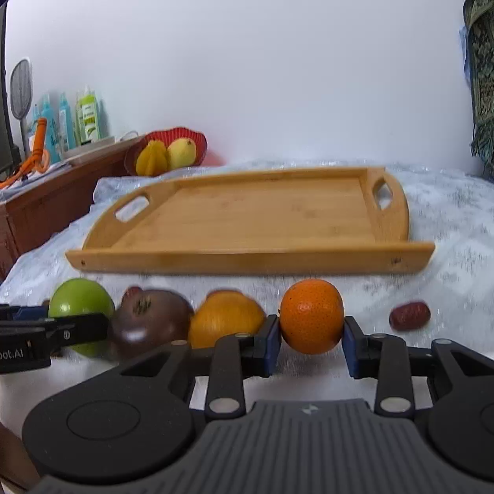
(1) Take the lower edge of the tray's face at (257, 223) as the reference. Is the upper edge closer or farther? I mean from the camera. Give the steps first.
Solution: Normal (right, down, forward): (-0.16, -0.88, -0.46)
Result: Farther.
